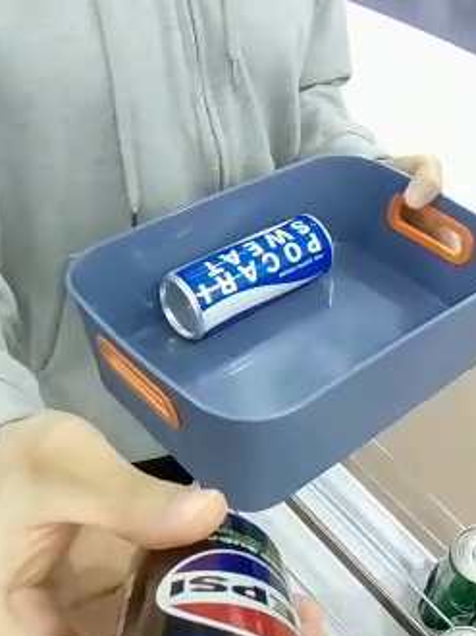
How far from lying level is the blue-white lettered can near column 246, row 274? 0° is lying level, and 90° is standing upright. 1 degree
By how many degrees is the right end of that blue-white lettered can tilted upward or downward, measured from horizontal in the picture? Up by 27 degrees
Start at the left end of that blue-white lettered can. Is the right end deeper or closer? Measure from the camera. Deeper
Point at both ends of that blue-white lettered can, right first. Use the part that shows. column 329, row 234 and column 164, row 317
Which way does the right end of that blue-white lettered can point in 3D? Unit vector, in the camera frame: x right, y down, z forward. (0.79, -0.43, 0.44)
